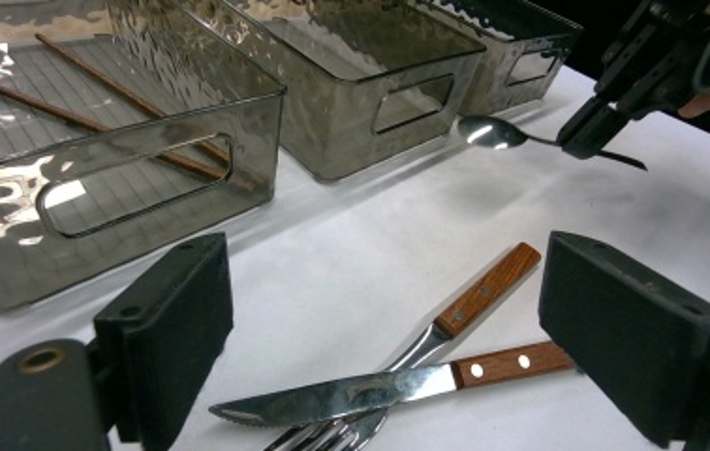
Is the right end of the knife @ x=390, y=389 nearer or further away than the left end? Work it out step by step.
Ends: right x=568, y=352; left x=211, y=424
Axis, left to right (right, down, forward): [0.96, -0.07, 0.29]
Result: Further away.
